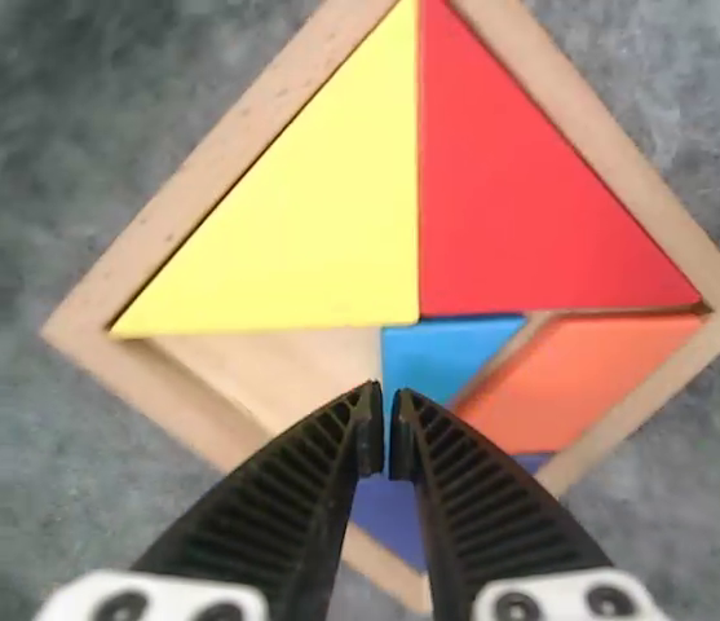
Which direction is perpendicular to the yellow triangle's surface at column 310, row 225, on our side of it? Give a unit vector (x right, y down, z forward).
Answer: x=0.00, y=0.29, z=-0.96
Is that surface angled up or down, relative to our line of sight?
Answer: Down
